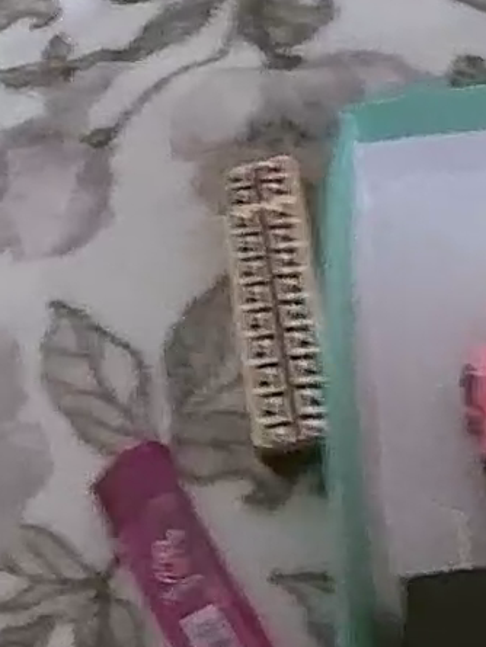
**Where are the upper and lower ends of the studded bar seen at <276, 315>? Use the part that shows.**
<265, 156> and <293, 474>

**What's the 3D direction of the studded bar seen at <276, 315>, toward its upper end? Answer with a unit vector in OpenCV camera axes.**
x=-0.07, y=-0.86, z=0.51

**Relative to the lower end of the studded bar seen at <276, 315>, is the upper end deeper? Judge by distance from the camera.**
Yes

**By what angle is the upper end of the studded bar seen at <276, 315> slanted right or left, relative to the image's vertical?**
5 deg left

